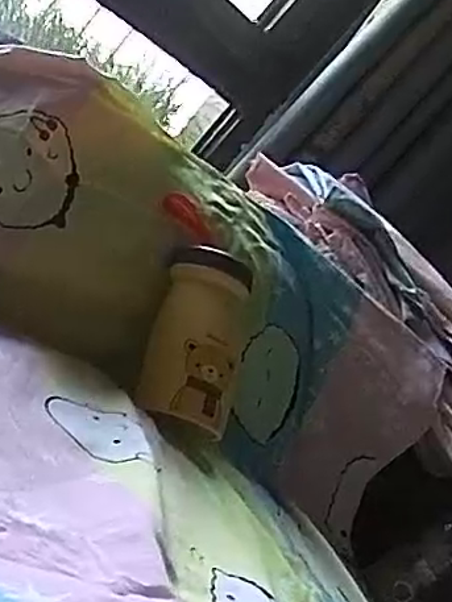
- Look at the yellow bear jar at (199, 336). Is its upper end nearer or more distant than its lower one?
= more distant
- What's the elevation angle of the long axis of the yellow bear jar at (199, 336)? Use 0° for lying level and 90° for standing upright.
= 52°
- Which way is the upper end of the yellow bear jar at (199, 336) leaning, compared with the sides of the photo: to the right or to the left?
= right
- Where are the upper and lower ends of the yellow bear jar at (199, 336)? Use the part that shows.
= (218, 246) and (177, 427)
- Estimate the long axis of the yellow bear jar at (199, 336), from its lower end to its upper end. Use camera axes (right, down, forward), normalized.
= x=0.23, y=-0.87, z=0.43
